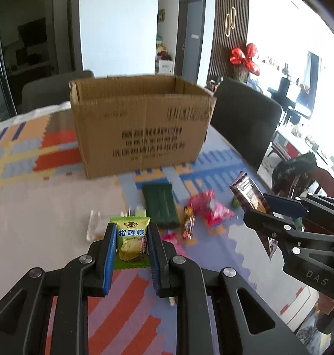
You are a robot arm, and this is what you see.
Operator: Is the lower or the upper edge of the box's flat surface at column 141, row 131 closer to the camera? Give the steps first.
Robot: Normal (right, down, forward): (0.36, 0.73, -0.58)
Result: upper
